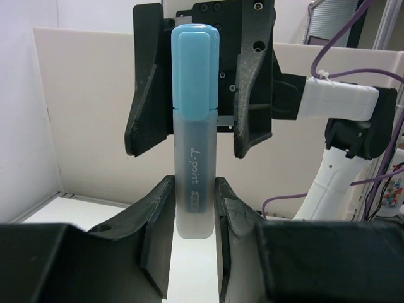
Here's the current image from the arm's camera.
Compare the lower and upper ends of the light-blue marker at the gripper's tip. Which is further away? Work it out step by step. Ends: upper (x=197, y=24); lower (x=192, y=238)
Axis, lower to upper (right, down, forward): (0.03, -0.94, -0.35)
Result: lower
